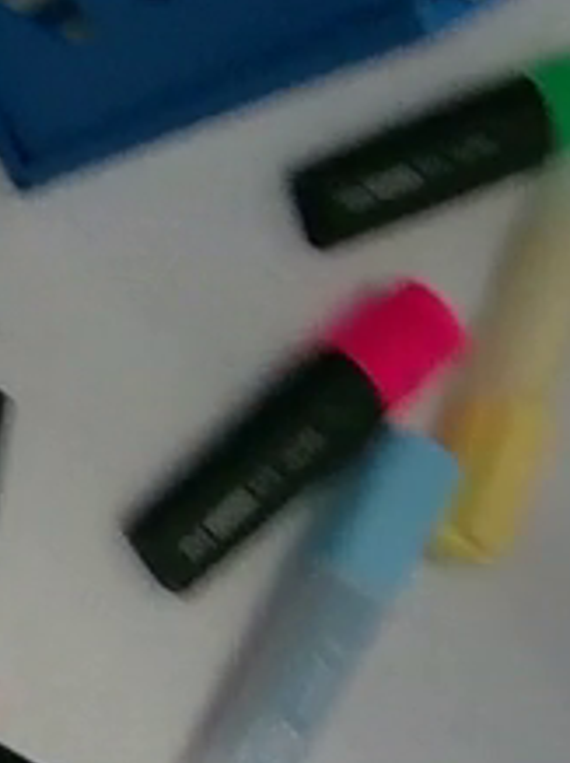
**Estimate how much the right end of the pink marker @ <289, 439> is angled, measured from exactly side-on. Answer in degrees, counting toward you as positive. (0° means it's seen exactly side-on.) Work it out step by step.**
Ends: right <442, 298>; left <148, 569>
Axis, left to right (right, down, forward): x=0.60, y=-0.60, z=0.53
Result: -31

